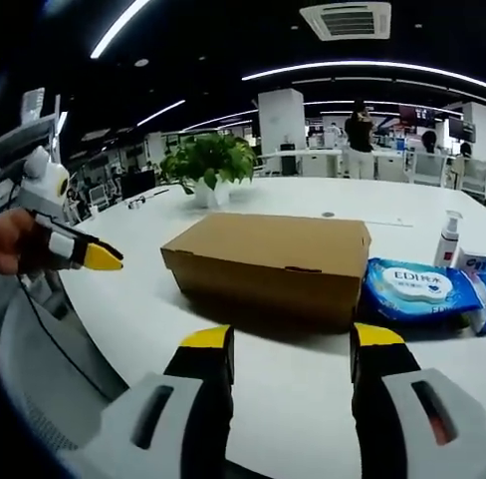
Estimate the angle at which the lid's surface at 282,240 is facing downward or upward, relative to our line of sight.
upward by 62°

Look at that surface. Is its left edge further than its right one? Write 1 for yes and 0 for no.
1

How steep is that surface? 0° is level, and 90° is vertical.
0°

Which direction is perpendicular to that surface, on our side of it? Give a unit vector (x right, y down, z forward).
(-0.17, -0.89, -0.43)

